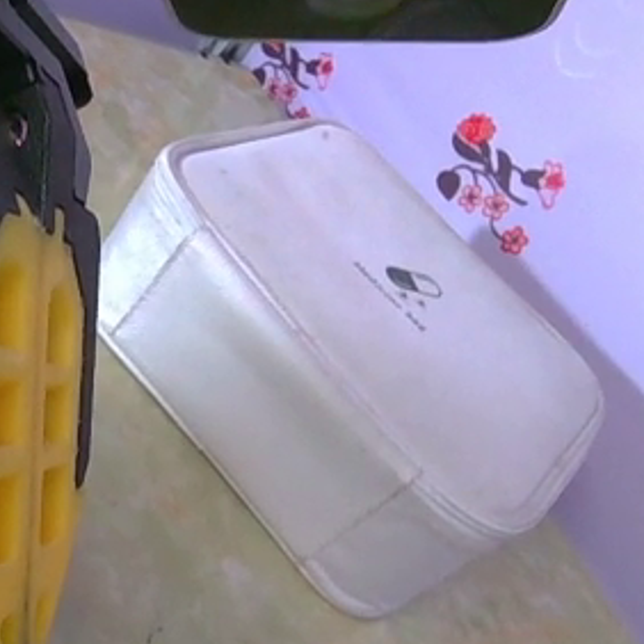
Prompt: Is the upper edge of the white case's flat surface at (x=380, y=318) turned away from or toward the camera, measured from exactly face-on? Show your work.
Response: Normal (right, down, forward): x=0.60, y=-0.62, z=-0.51
Result: Away from the camera

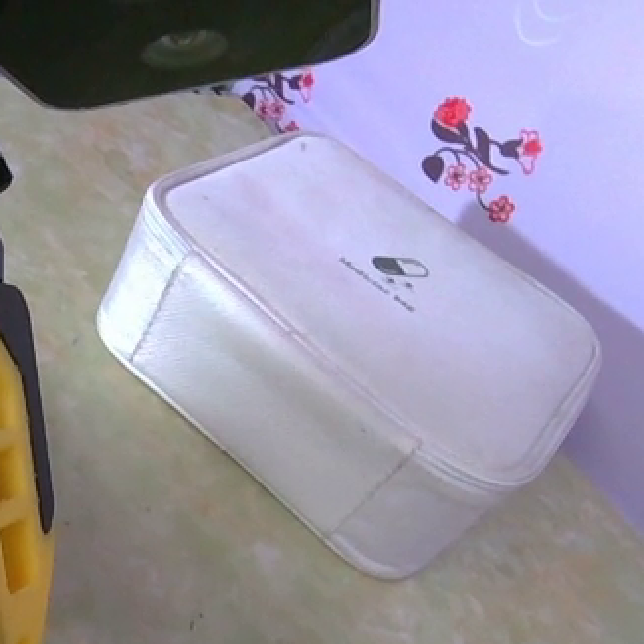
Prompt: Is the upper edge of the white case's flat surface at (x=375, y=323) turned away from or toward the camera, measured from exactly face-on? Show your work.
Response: Normal (right, down, forward): x=0.47, y=-0.69, z=-0.54
Result: Away from the camera

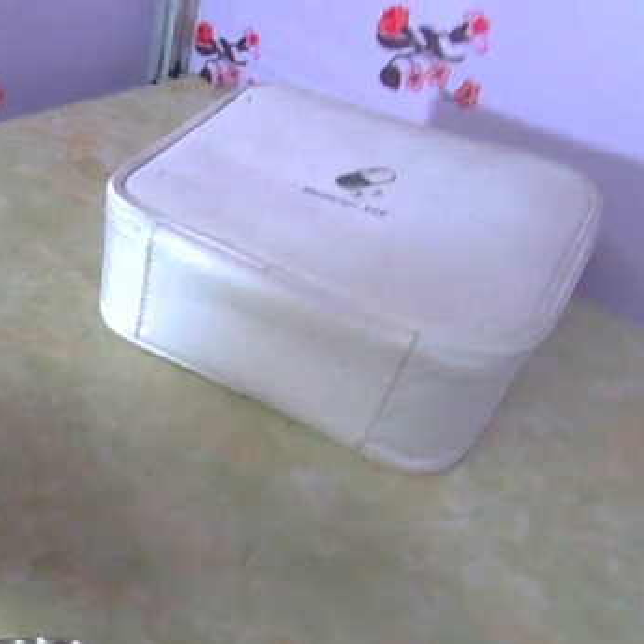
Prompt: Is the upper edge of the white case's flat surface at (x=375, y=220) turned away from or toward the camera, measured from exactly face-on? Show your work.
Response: Normal (right, down, forward): x=0.24, y=-0.75, z=-0.62
Result: Away from the camera

